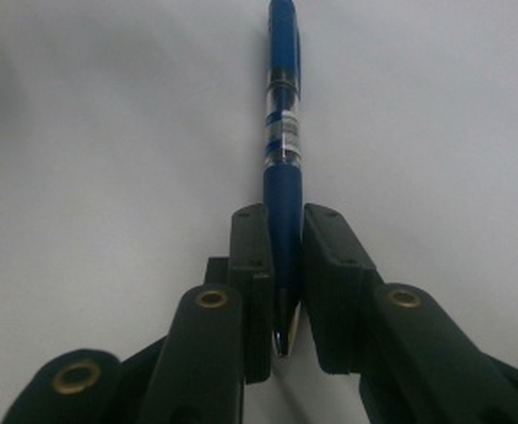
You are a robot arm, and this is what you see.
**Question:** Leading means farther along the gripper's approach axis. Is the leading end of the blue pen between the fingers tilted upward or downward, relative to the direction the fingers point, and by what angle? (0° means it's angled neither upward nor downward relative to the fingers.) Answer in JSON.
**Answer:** {"direction": "up", "degrees": 45}

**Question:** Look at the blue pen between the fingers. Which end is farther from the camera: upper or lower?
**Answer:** the upper end

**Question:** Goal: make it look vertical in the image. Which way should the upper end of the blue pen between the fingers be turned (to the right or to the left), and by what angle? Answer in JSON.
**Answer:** {"turn": "right", "degrees": 1}

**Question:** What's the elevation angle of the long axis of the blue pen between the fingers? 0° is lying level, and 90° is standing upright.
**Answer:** 3 degrees

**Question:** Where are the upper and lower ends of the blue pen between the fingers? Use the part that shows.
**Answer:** (281, 0) and (287, 356)

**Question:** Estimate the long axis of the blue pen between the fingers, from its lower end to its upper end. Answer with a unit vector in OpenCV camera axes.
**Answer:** (0.02, -0.88, 0.47)

